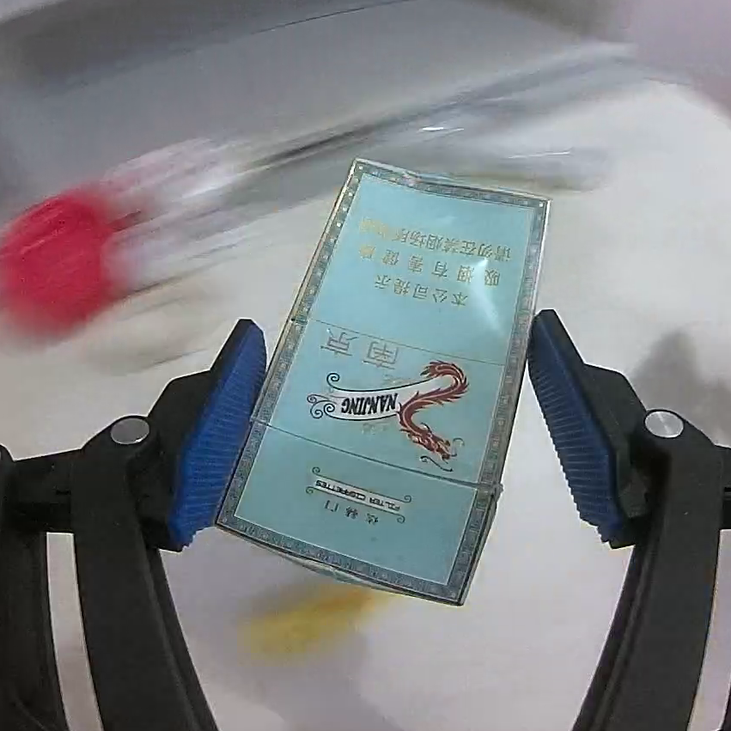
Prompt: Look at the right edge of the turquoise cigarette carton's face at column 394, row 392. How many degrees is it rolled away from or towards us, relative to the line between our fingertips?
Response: 3 degrees towards

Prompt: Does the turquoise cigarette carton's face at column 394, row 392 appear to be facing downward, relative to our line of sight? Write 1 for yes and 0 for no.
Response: 0

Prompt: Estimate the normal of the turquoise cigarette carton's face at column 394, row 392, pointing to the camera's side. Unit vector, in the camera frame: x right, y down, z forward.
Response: (-0.08, -0.36, -0.93)

